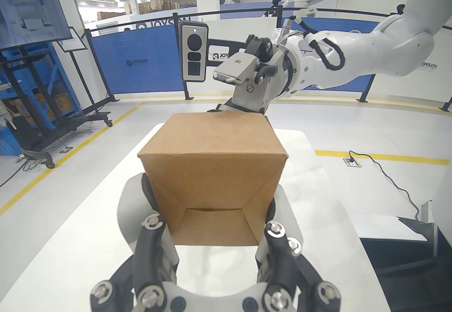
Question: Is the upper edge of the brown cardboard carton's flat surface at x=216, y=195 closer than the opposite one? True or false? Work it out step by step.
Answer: Normal (right, down, forward): [0.04, 0.39, -0.92]
Result: True

